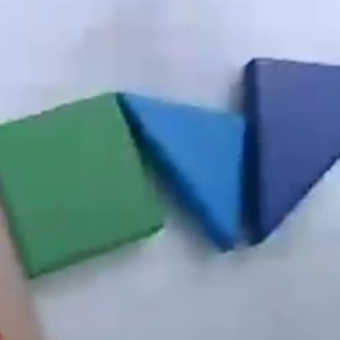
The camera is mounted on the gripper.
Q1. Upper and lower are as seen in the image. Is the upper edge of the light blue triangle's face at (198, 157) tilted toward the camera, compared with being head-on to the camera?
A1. no

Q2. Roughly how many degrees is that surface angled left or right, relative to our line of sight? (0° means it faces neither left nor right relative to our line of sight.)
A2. 23° right

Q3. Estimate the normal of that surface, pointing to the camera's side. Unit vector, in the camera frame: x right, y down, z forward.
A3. [0.34, -0.28, -0.90]

